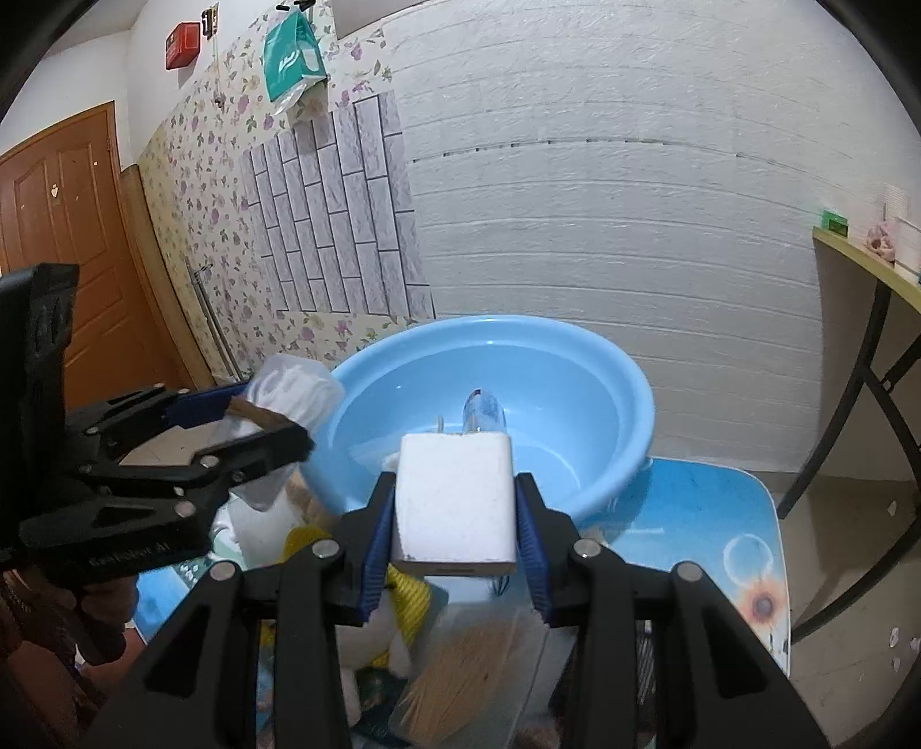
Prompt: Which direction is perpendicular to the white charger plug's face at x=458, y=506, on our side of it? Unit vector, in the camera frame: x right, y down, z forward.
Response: (-0.04, -0.62, -0.78)

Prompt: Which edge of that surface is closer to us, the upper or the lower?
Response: lower

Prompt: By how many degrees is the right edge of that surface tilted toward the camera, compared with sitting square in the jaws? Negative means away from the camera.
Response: 3

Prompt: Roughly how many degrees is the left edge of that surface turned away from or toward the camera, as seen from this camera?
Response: 3 degrees away

